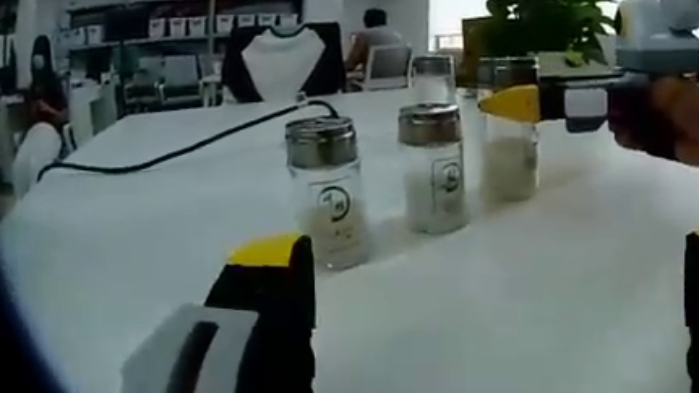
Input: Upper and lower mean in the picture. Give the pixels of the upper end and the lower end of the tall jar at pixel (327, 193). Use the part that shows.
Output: (317, 117) and (344, 268)
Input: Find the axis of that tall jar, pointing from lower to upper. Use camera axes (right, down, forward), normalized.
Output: [-0.13, -0.94, -0.30]
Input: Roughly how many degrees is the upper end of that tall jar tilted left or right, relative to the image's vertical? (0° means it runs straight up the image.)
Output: left by 10°
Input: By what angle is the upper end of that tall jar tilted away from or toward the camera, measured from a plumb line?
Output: away by 5°
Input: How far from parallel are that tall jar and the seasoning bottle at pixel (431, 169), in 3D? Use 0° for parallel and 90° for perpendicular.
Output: 2°
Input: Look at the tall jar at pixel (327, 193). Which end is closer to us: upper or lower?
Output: upper
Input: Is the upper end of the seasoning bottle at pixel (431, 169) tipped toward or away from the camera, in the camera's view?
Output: toward
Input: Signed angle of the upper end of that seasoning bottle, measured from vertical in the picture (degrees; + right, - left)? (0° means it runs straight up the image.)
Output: -5
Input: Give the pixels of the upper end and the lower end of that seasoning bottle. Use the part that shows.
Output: (427, 103) and (437, 233)
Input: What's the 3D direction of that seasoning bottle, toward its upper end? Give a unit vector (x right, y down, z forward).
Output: [-0.12, -0.93, -0.33]
